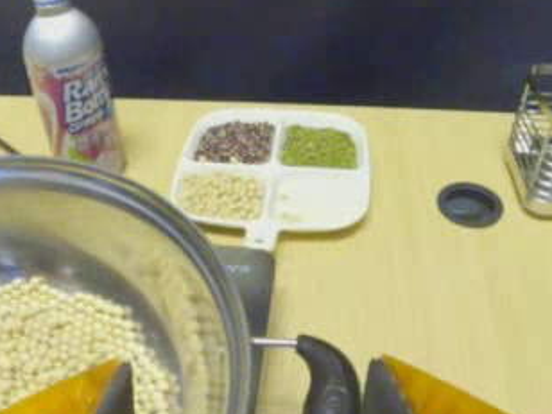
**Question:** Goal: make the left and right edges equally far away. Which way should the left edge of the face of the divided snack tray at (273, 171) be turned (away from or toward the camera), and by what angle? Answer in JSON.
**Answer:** {"turn": "toward", "degrees": 7}

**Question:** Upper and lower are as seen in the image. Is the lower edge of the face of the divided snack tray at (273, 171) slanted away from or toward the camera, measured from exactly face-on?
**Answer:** Toward.

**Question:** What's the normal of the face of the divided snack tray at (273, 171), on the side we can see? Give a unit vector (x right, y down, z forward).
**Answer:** x=-0.07, y=-0.72, z=-0.69

